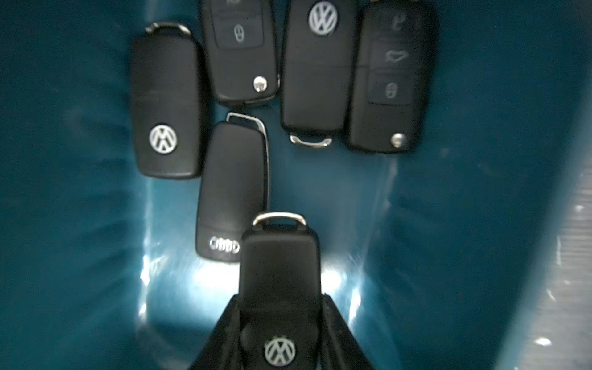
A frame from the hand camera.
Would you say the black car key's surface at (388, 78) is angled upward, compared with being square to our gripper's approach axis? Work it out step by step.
Normal (right, down, forward): (0.03, 0.15, -0.99)
Fingers: (-0.03, -0.44, 0.90)
Result: Yes.
